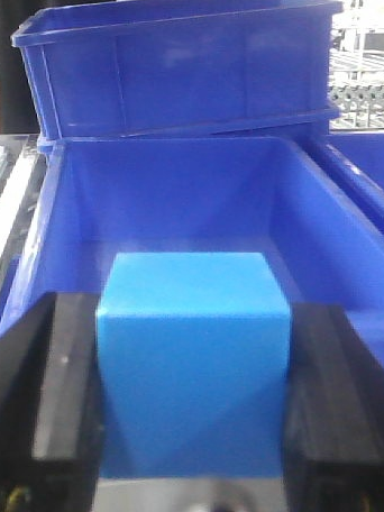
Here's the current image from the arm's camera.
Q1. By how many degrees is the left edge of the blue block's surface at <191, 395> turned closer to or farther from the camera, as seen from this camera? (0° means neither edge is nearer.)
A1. 3° closer

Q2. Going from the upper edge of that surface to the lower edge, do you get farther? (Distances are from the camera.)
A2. yes

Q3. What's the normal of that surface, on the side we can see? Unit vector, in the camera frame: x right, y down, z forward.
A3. (0.04, 0.46, -0.89)

